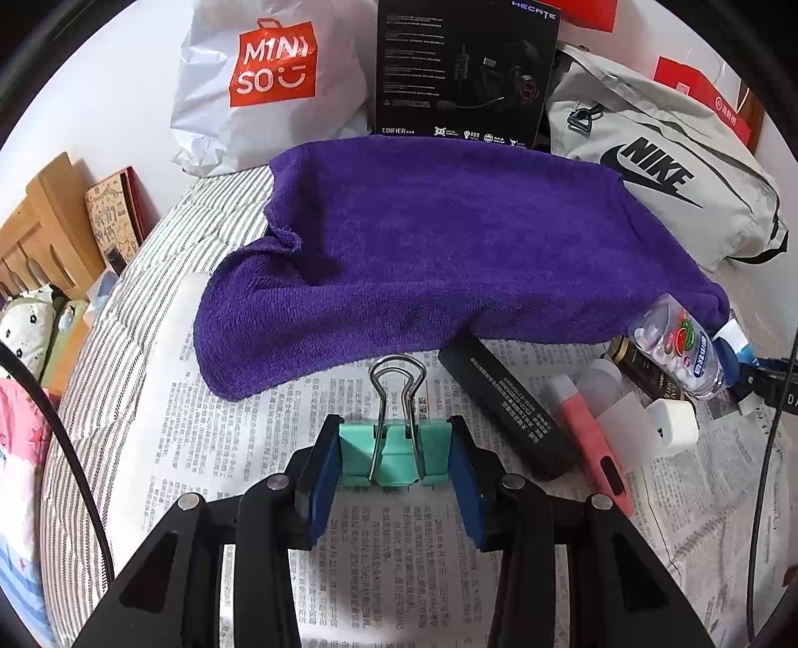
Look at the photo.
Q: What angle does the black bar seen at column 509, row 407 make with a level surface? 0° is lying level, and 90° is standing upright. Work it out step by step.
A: Ends: upper column 448, row 341; lower column 567, row 474
Axis, lower to upper (right, down, forward): x=-0.59, y=-0.66, z=0.48
Up: x=0.02, y=-0.62, z=-0.78
Result: 1 degree
